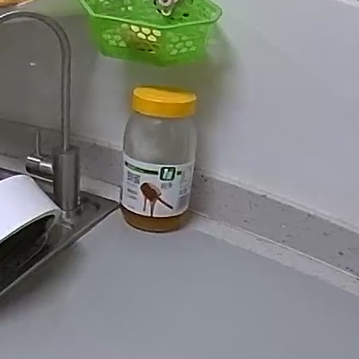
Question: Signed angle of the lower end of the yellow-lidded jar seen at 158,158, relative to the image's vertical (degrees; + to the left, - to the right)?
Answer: 5

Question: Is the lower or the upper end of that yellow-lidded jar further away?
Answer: The lower end

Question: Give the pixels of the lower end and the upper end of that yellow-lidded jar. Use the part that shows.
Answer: 152,231 and 165,87

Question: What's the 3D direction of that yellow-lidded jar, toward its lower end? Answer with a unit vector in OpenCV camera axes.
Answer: [-0.10, 0.94, 0.31]

